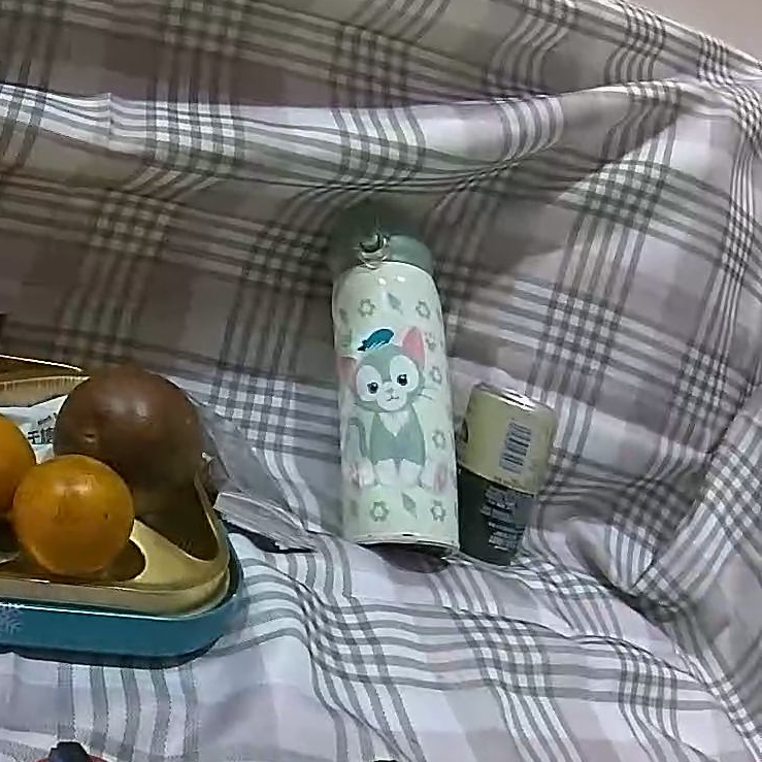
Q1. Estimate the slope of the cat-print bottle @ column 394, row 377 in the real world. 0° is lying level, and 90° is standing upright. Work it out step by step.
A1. Ends: upper column 376, row 205; lower column 396, row 551
Axis, lower to upper (right, down, forward): [-0.02, -0.93, 0.36]
Up: [0.35, -0.90, -0.25]
Result: 48 deg

